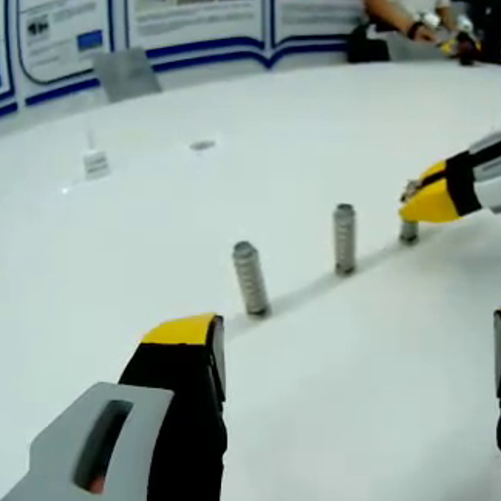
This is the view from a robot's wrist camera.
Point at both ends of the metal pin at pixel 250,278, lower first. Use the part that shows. 259,315 and 242,241
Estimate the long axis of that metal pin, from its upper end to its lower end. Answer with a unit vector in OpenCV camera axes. (0.15, 0.79, 0.59)
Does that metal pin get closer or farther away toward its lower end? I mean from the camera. farther away
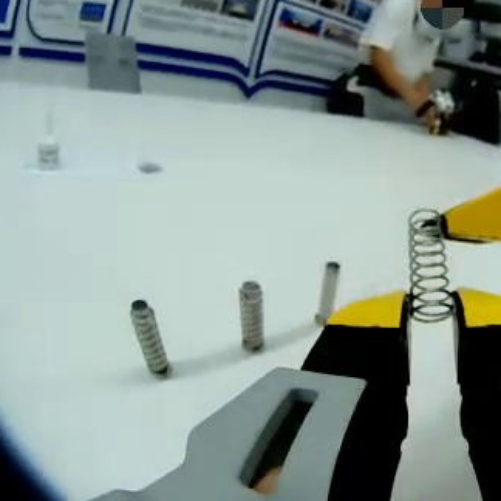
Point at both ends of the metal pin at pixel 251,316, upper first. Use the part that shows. 250,281 and 254,350
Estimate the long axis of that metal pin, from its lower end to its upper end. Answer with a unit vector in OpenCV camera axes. (0.04, -0.83, -0.55)
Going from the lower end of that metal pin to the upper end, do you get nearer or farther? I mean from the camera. nearer
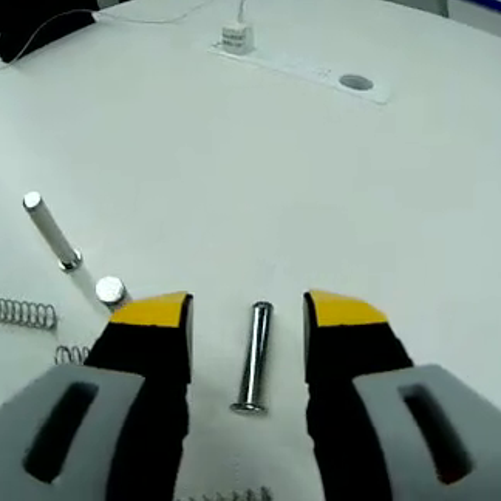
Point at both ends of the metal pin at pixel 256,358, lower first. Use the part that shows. 247,413 and 264,302
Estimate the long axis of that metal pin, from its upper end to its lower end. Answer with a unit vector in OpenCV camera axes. (-0.14, 0.77, -0.62)
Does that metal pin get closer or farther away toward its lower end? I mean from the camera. closer
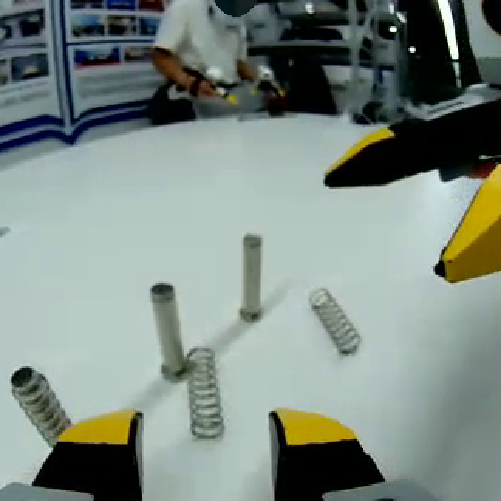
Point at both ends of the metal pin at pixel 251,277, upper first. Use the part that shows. 252,234 and 250,320
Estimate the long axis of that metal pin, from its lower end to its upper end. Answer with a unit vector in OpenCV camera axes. (0.00, -0.87, -0.49)
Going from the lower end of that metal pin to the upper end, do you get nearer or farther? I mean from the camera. nearer
